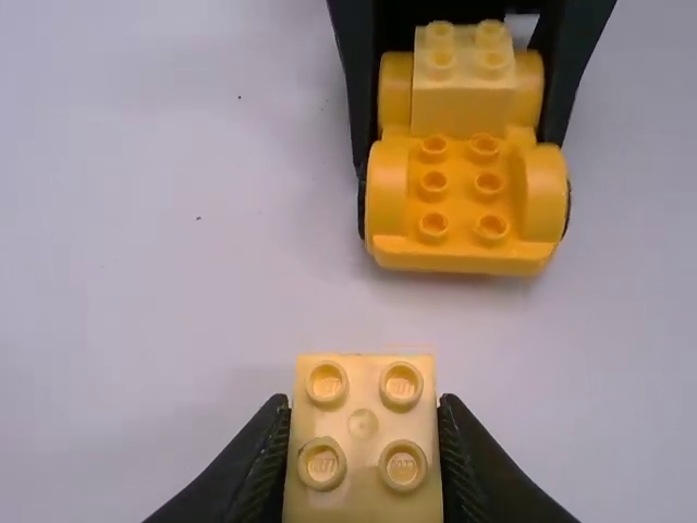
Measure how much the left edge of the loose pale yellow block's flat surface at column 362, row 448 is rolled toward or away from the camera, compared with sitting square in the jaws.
Away from the camera by 5 degrees

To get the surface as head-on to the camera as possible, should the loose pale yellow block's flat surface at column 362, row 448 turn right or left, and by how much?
Turn it right by 5 degrees

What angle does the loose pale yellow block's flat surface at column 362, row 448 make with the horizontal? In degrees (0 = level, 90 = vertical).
4 degrees

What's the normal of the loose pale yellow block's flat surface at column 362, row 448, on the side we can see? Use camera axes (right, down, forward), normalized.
(-0.11, -0.52, -0.85)

